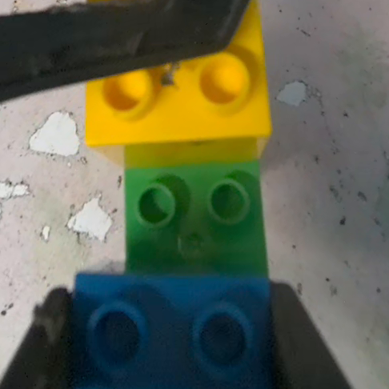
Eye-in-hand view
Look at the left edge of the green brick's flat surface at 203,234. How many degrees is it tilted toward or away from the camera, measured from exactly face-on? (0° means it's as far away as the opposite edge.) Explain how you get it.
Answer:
Normal (right, down, forward): (0.04, 0.12, -0.99)
Result: 3 degrees toward the camera
